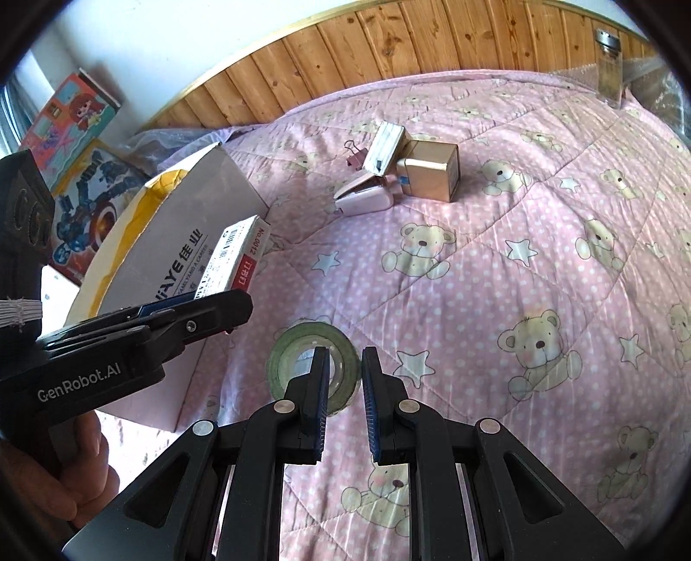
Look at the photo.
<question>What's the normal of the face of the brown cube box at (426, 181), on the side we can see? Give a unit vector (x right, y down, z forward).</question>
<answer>[-0.49, 0.78, -0.40]</answer>
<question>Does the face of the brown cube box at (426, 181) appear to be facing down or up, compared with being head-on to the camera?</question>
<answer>Down.</answer>
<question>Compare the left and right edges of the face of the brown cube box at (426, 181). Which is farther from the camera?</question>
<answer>The left edge.</answer>
